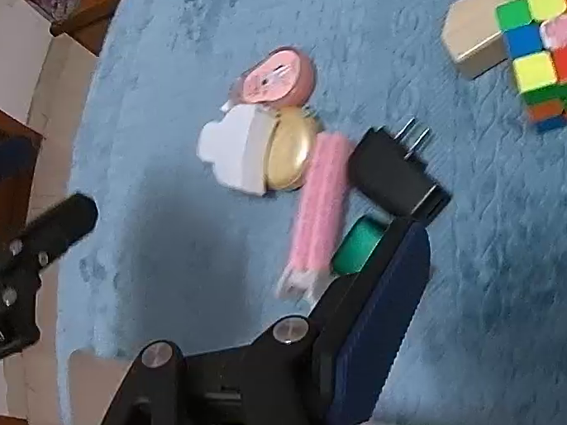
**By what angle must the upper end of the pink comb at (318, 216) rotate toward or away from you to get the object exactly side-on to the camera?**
Turn it 6 degrees toward me.

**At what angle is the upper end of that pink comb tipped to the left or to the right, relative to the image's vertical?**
11 degrees right.

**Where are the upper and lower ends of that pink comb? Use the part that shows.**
(336, 131) and (304, 302)

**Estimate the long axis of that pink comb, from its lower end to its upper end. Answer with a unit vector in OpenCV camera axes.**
(0.23, -0.97, 0.09)

